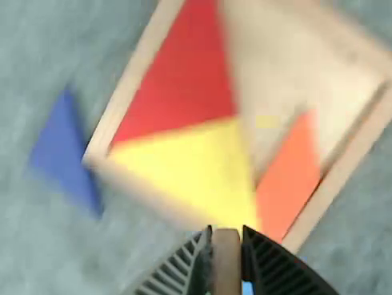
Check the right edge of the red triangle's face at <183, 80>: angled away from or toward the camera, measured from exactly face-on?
toward

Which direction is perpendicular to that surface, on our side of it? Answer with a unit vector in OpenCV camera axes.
x=-0.16, y=0.18, z=-0.97

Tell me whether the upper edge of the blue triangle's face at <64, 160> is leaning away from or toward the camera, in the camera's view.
toward

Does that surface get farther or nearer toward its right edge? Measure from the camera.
nearer

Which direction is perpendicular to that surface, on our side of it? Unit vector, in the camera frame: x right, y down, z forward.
x=-0.28, y=0.18, z=-0.94

